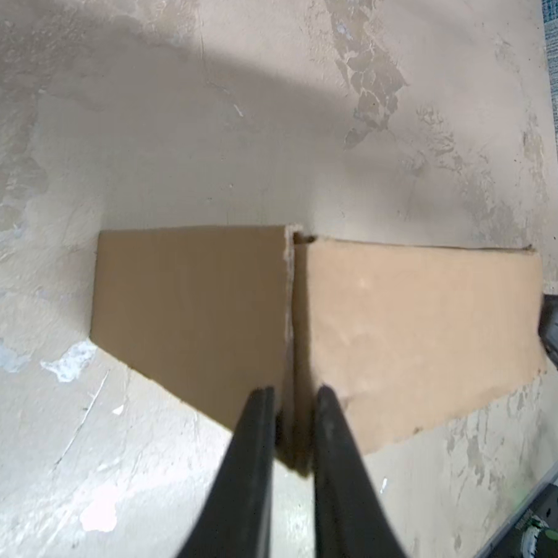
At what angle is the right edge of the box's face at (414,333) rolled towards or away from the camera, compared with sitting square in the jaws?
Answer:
42 deg away from the camera.
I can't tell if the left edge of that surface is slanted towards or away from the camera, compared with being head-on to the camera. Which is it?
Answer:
Towards the camera.
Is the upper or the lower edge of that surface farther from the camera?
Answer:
The lower edge.
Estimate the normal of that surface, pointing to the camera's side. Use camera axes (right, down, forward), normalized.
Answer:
(0.66, 0.08, -0.75)
